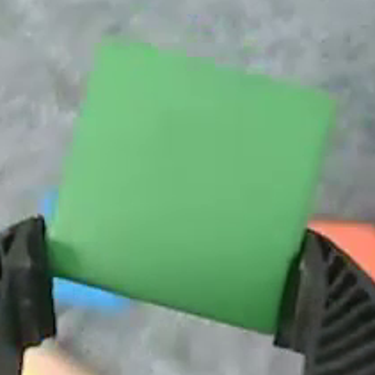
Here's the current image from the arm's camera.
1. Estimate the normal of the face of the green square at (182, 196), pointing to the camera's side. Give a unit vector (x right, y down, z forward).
(-0.04, 0.09, -1.00)
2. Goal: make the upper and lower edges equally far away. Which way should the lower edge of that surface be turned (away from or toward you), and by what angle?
Turn it 6 degrees toward me
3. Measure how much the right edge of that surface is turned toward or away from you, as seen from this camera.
2 degrees toward me
